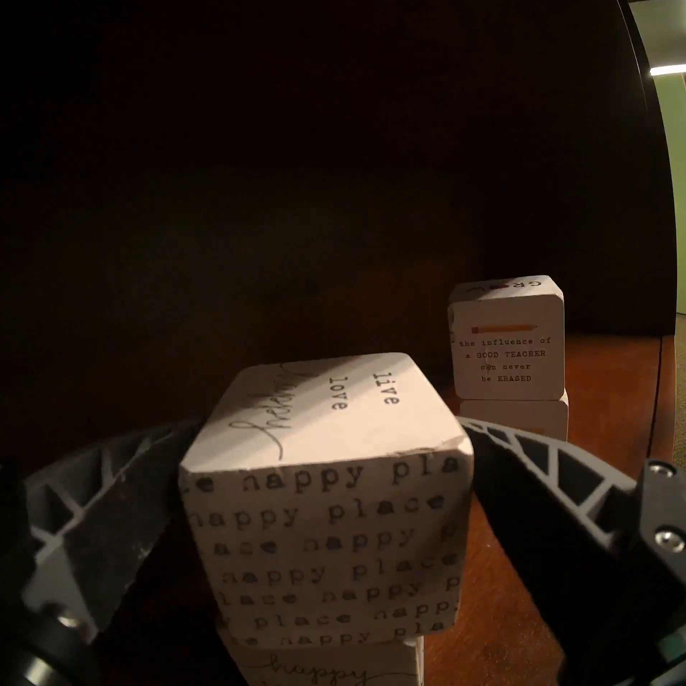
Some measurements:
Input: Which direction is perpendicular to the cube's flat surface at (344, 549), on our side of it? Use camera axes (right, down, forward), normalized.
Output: x=0.06, y=0.23, z=-0.97
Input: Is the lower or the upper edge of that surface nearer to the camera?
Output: Upper.
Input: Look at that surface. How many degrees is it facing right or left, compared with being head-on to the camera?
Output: Right by 4°.
